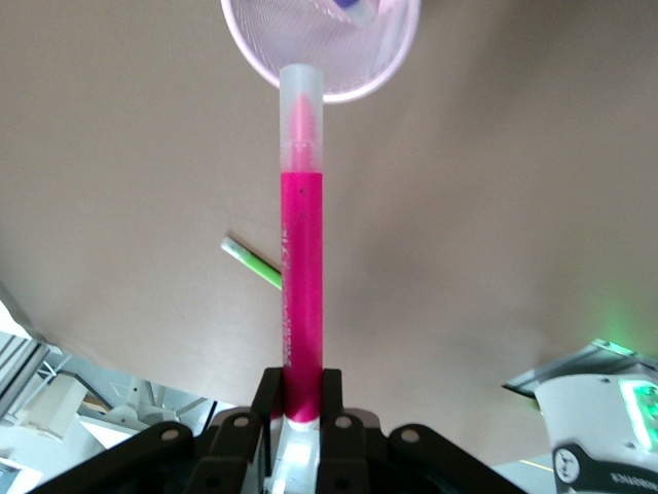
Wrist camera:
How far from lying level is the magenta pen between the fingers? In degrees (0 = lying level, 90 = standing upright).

42 deg

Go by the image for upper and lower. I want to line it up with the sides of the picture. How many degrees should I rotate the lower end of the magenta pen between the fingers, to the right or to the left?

turn it 1 deg left

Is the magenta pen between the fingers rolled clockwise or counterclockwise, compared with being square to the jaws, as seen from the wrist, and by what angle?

0 deg

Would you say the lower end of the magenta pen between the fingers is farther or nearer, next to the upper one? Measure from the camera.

farther

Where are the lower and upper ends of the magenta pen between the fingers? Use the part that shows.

(304, 425) and (299, 64)

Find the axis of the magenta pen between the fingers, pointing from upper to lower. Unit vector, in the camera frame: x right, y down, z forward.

(0.01, 0.99, 0.13)

